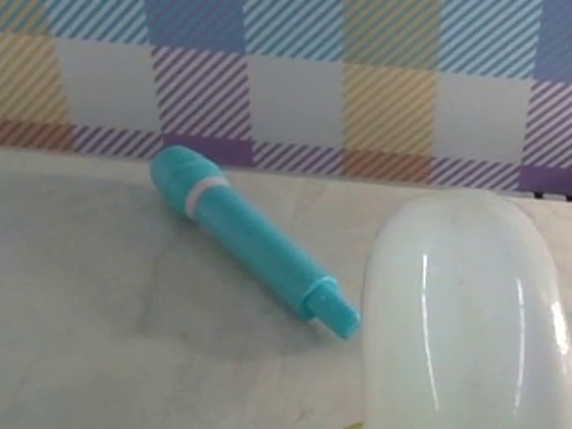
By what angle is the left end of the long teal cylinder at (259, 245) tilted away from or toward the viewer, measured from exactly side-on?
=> Away by 44 degrees.
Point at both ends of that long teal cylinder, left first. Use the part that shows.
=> (159, 152) and (355, 333)
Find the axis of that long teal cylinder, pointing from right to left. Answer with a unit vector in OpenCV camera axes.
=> (-0.55, -0.48, 0.68)
